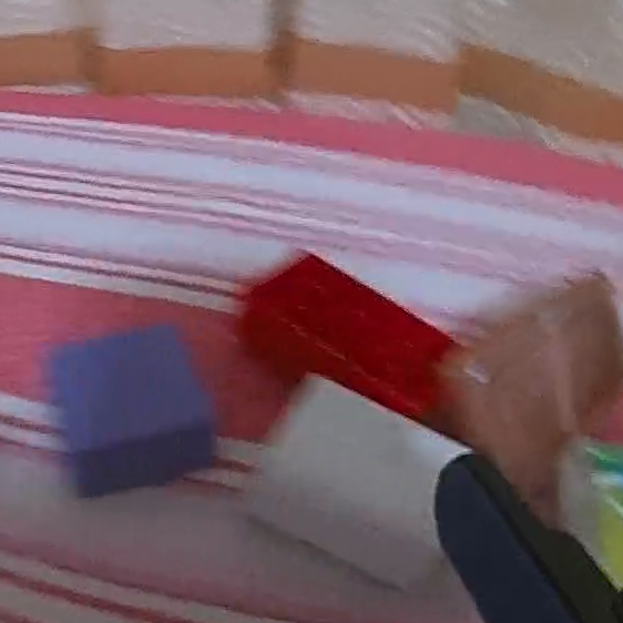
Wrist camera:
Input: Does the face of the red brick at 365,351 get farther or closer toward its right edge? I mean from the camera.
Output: farther
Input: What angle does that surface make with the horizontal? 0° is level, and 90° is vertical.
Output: 2°
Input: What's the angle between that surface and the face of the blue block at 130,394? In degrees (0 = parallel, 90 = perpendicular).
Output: 1°
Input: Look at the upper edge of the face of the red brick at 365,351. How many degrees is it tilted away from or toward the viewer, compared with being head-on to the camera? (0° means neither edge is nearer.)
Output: 44° away
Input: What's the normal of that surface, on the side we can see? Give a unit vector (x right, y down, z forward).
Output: (0.12, -0.72, -0.68)
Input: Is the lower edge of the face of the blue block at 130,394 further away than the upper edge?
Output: nope
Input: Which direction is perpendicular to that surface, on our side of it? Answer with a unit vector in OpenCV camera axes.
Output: (0.12, -0.71, -0.70)
